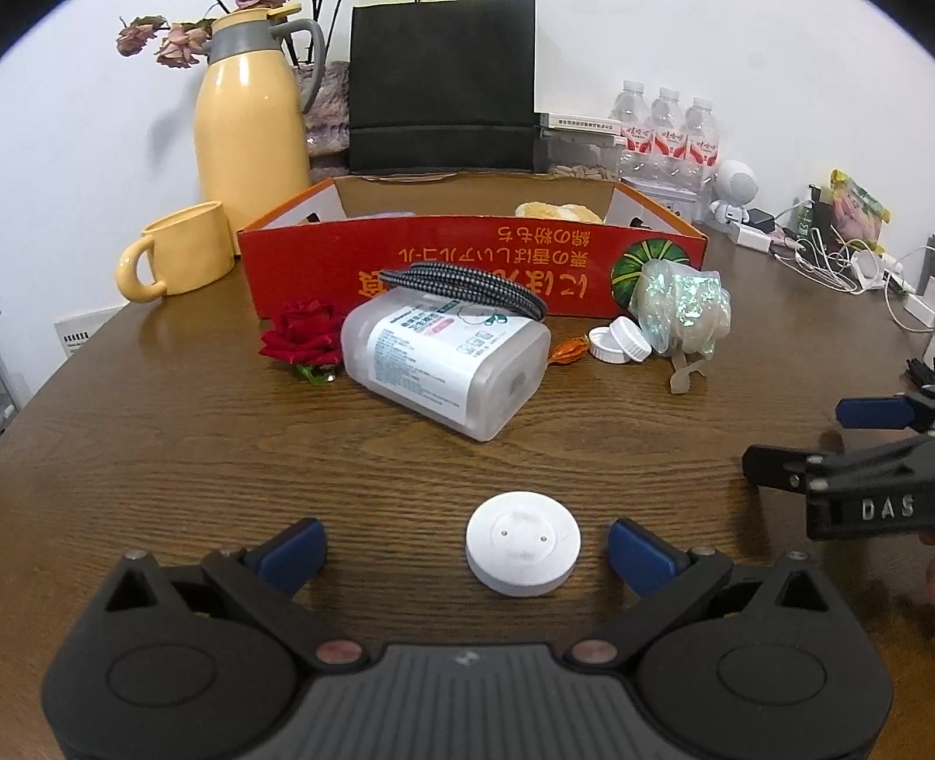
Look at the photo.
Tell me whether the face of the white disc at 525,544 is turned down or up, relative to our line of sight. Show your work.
Normal (right, down, forward): [0.00, -0.80, -0.60]
Result: up
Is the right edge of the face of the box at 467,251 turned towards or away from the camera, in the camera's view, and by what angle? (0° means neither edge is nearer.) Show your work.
Normal (right, down, forward): [-0.02, 0.61, -0.79]
Result: 1° towards
